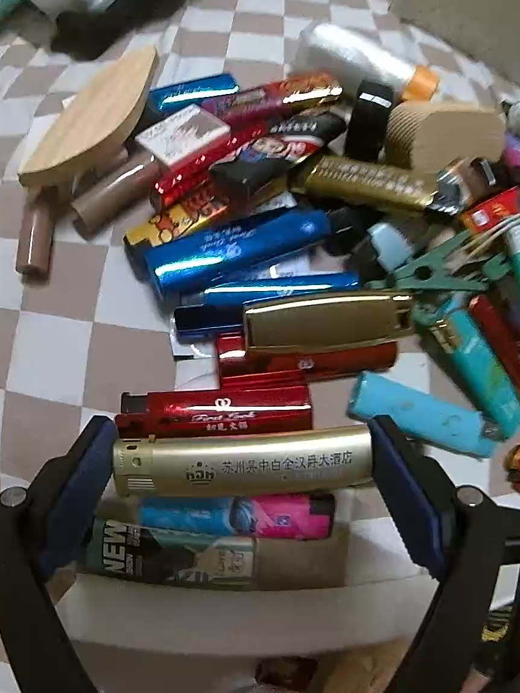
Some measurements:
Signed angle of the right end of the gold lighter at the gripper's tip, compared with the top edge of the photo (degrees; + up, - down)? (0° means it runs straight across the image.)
4
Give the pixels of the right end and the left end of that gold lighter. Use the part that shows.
(371,451) and (113,471)
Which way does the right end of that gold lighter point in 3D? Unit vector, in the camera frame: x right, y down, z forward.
(1.00, -0.10, 0.01)
